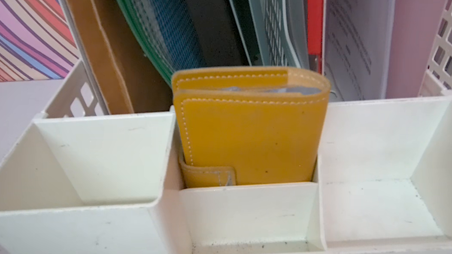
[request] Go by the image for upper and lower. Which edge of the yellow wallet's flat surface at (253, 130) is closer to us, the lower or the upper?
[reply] The upper edge.
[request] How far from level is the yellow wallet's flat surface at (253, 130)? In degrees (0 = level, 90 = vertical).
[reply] 86 degrees.
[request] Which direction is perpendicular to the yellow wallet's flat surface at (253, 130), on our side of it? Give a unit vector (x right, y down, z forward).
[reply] [-0.10, 0.55, -0.83]
